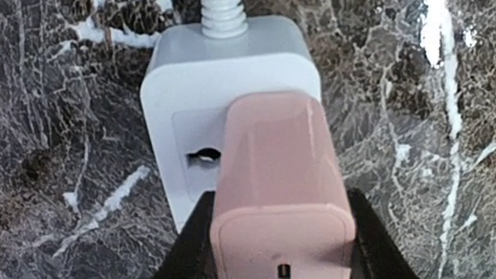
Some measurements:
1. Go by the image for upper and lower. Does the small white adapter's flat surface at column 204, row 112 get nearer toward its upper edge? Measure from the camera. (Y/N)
Y
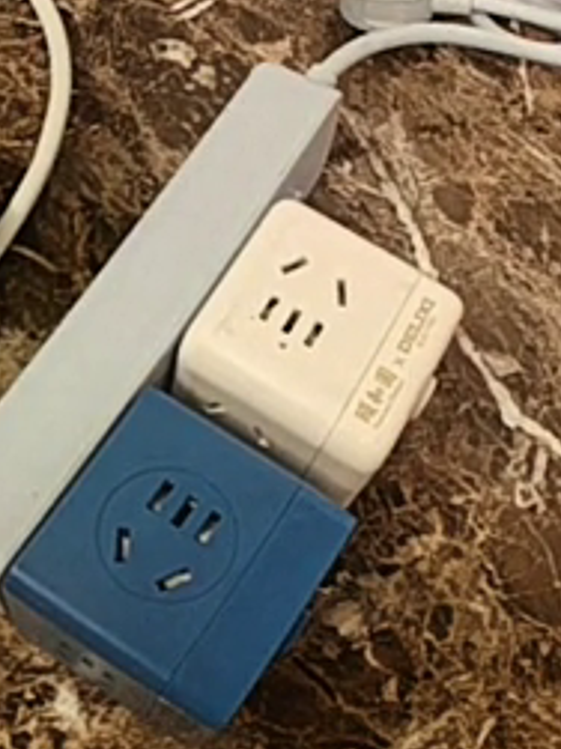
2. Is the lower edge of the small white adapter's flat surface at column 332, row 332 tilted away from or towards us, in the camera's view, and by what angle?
towards by 27°
